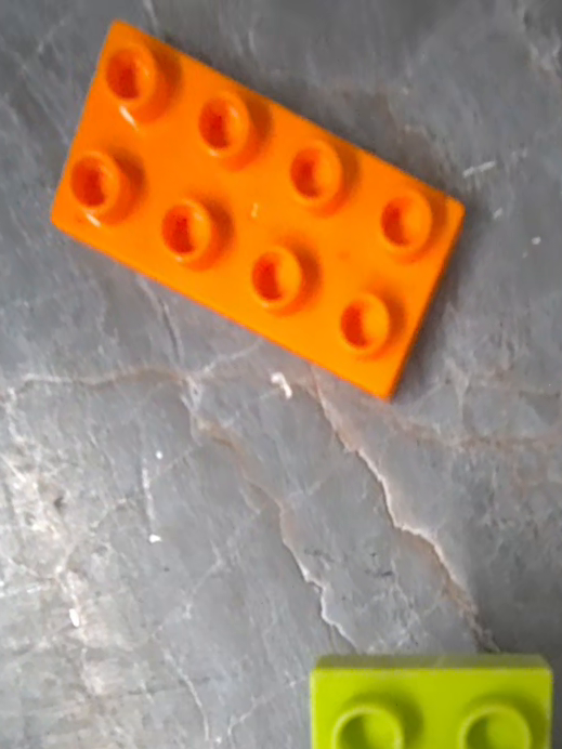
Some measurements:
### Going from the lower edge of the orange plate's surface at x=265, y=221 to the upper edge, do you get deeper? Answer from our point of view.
yes

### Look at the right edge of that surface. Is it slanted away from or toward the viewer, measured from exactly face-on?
toward the viewer

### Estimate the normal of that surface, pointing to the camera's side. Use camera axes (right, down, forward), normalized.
x=-0.20, y=-0.19, z=-0.96

